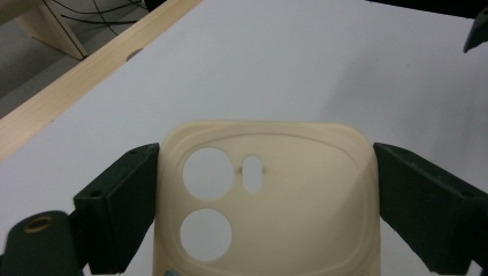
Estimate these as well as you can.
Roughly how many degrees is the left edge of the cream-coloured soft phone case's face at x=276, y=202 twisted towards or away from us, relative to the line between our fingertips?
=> 0 deg.
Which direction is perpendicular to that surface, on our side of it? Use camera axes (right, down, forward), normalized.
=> (-0.01, -0.16, -0.99)
